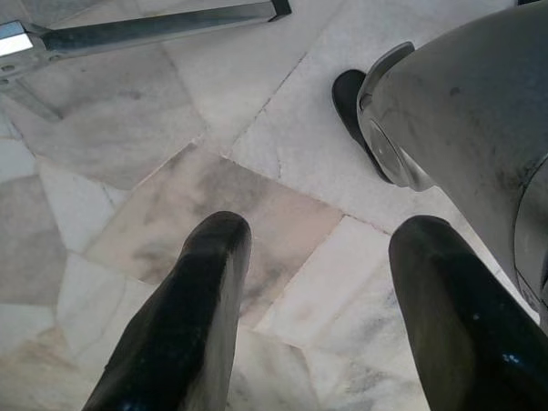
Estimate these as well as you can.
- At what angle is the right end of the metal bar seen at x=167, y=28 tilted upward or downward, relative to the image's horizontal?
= 8 deg up.
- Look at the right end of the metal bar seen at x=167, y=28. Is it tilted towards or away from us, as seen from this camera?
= Away.
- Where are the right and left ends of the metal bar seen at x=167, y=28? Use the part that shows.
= x=277, y=12 and x=44, y=45
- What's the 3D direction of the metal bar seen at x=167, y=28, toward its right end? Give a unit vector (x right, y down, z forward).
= [0.55, -0.45, 0.70]
